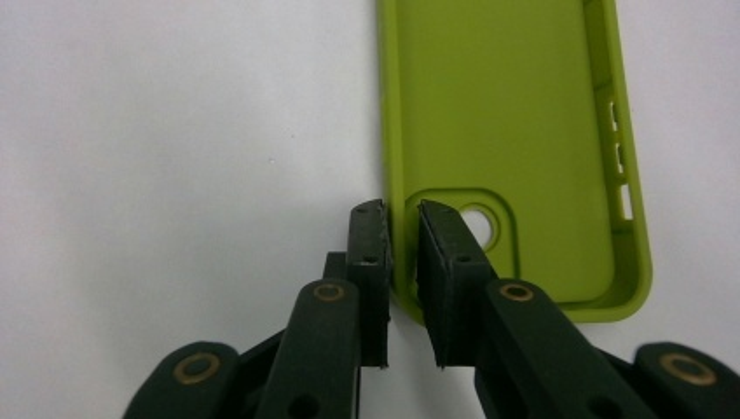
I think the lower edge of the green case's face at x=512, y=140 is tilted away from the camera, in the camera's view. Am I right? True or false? false
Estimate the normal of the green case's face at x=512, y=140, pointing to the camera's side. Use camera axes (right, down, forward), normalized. x=0.04, y=-0.18, z=-0.98
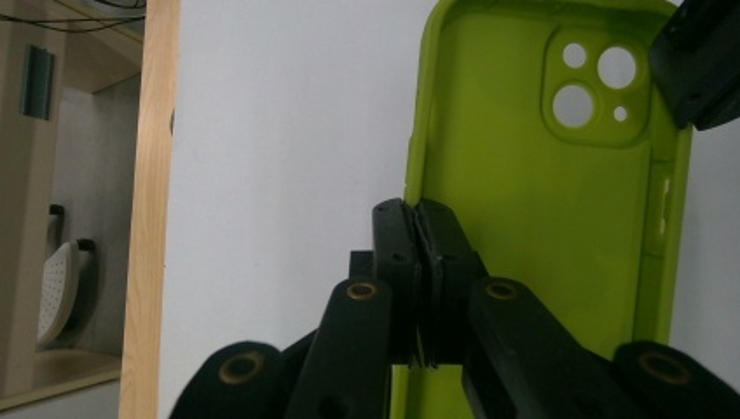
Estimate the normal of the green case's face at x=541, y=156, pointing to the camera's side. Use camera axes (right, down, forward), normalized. x=0.00, y=0.03, z=-1.00
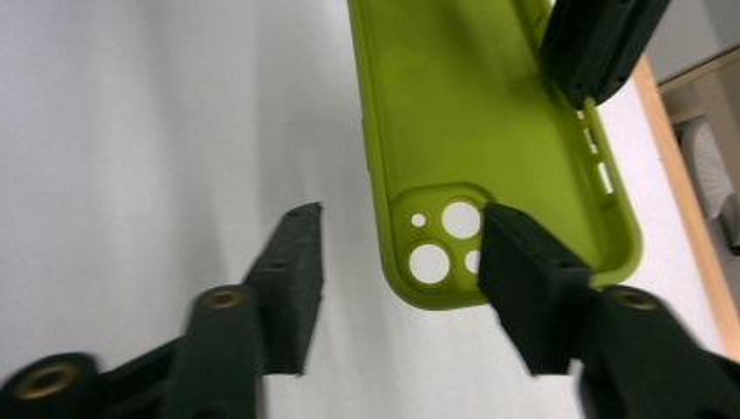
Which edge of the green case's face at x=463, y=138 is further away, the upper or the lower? upper
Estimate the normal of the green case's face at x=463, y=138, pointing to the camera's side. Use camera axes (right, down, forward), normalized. x=-0.04, y=-0.32, z=-0.95
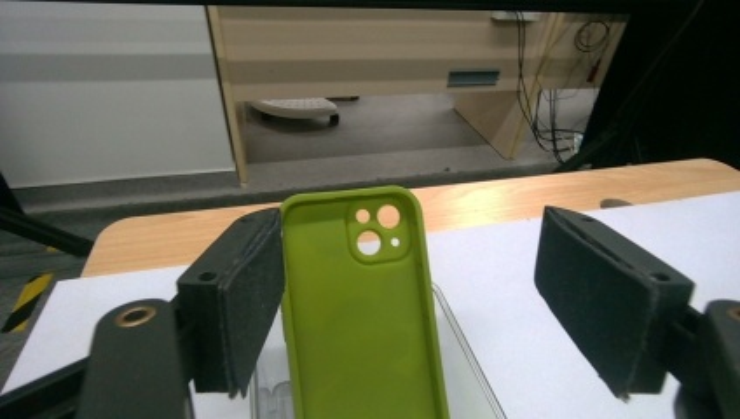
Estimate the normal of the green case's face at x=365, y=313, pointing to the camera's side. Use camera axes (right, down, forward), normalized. x=0.18, y=-0.10, z=-0.98
